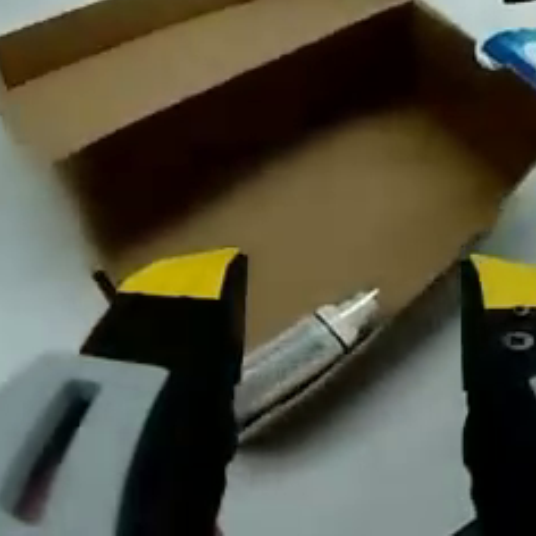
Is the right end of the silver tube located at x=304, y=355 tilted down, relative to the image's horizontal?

no

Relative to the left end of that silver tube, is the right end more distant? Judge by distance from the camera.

yes

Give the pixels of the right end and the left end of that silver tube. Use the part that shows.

x=378, y=294 and x=226, y=411

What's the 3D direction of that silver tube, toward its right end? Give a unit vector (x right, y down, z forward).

x=0.77, y=-0.54, z=0.34

